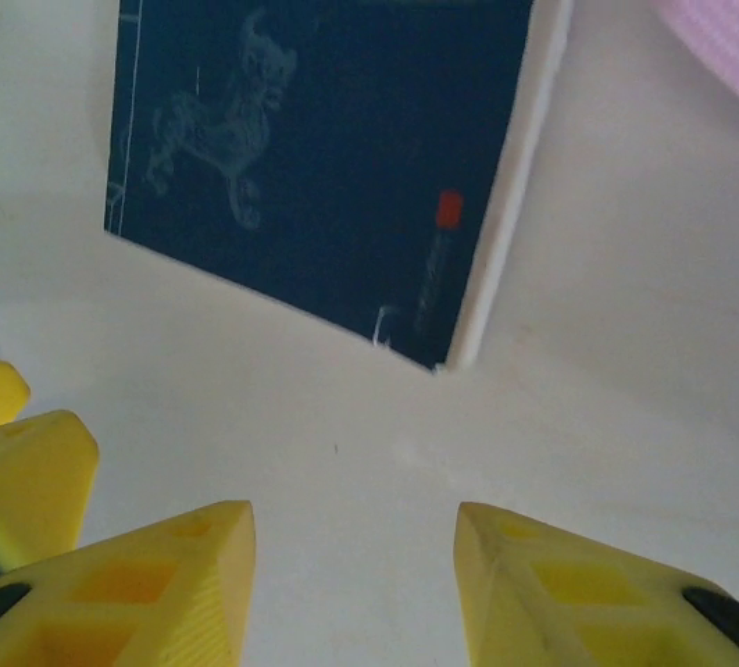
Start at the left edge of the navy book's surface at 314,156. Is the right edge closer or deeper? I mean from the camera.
closer
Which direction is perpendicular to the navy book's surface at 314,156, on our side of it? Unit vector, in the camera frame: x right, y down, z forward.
x=-0.53, y=0.14, z=-0.84
